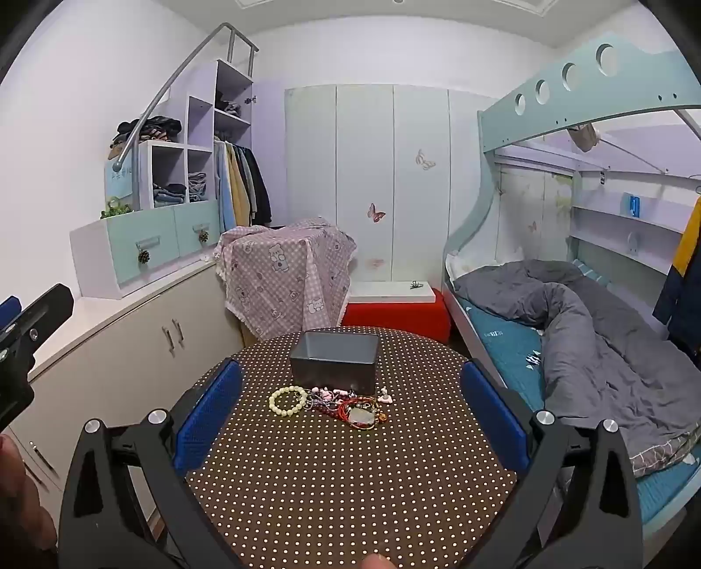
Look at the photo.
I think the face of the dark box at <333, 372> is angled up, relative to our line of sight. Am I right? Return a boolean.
False
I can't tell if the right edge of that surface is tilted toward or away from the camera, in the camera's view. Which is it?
Toward
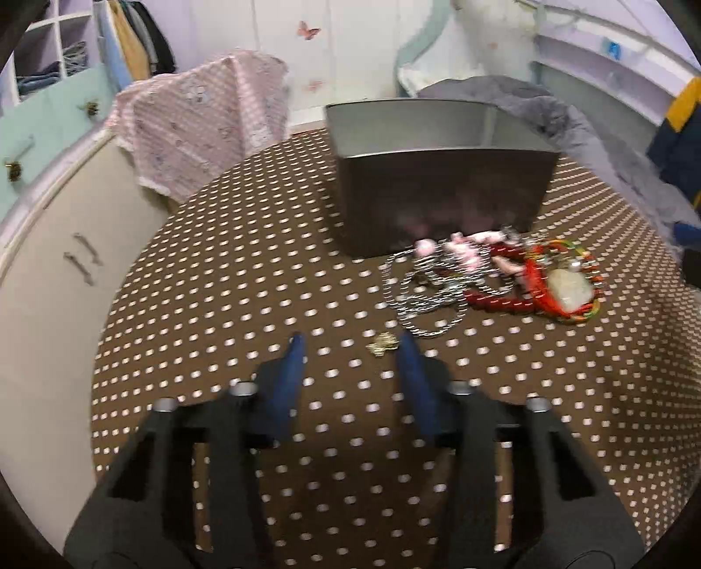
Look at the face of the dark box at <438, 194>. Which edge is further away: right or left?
Right
